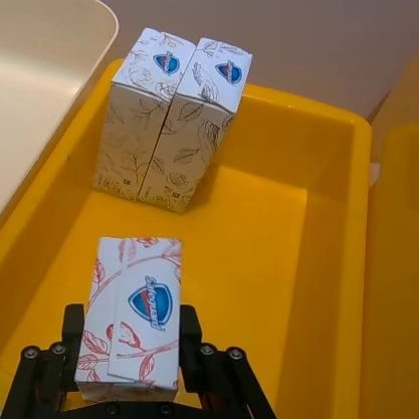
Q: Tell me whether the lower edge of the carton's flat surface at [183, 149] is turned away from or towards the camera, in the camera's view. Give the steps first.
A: Normal (right, down, forward): [-0.18, 0.74, -0.65]
Result: away from the camera
